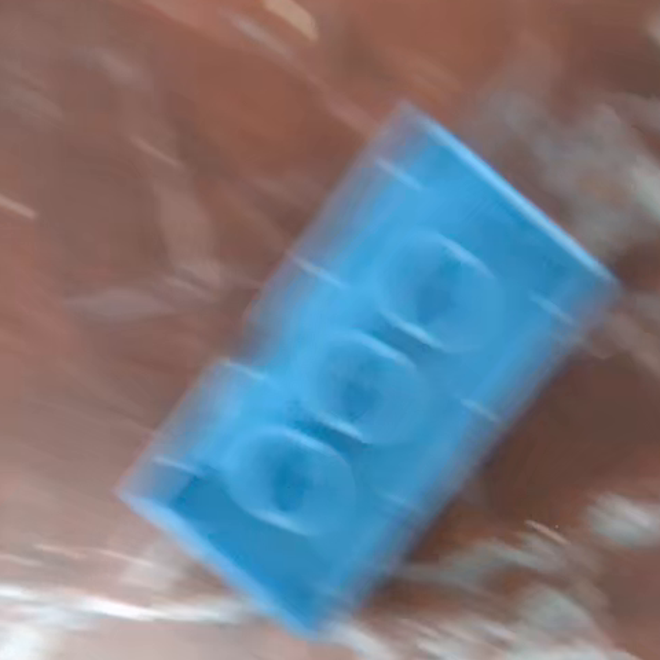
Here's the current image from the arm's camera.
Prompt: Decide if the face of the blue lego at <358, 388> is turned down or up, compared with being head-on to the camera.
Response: down

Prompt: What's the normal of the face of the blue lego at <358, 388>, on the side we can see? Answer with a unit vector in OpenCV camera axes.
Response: (-0.07, 0.10, -0.99)

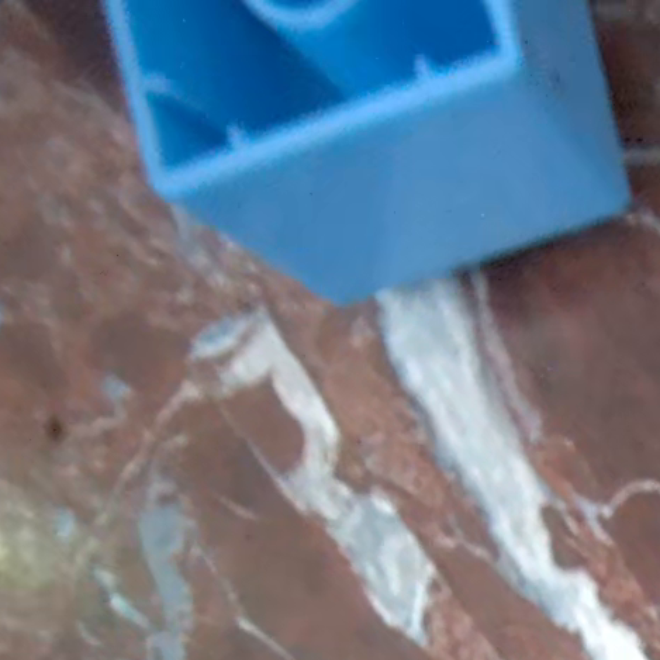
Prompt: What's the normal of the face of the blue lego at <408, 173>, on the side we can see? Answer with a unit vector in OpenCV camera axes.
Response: (0.08, 0.86, -0.50)

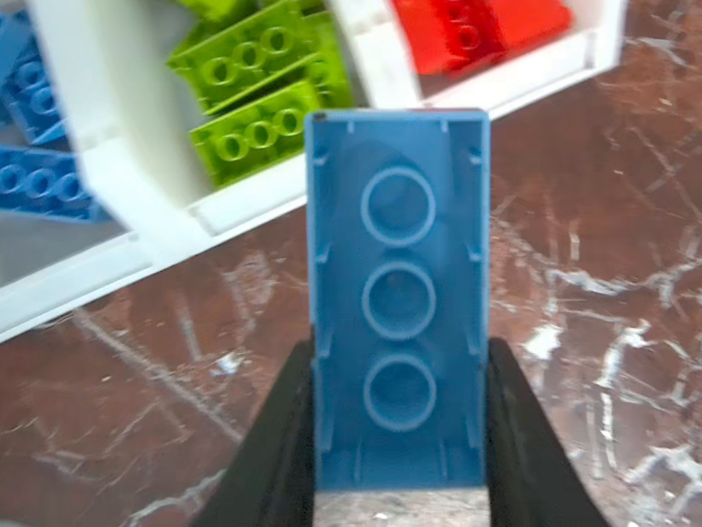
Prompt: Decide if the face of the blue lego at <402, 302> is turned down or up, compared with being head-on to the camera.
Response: down

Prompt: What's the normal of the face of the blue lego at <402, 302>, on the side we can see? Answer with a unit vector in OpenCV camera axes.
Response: (-0.11, 0.32, -0.94)

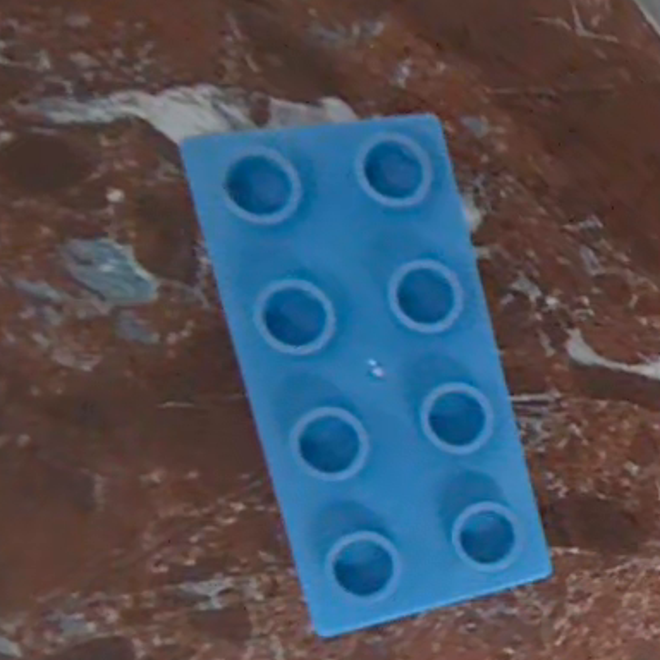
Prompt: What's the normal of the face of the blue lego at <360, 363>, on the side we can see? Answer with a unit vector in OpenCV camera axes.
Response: (-0.02, -0.10, -0.99)

